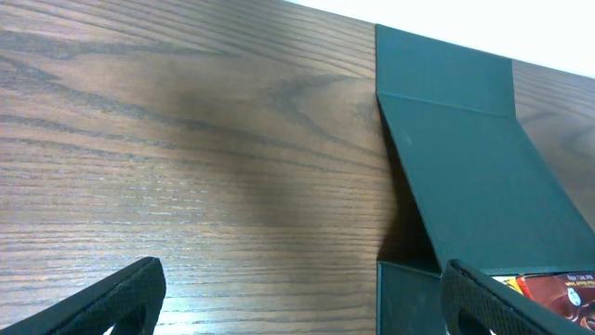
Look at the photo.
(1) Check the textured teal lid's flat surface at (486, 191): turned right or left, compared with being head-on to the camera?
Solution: Right
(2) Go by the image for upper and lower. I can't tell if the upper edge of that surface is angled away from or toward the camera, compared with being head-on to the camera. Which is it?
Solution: Away
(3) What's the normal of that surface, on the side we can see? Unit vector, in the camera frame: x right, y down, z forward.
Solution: (0.30, -0.58, -0.76)
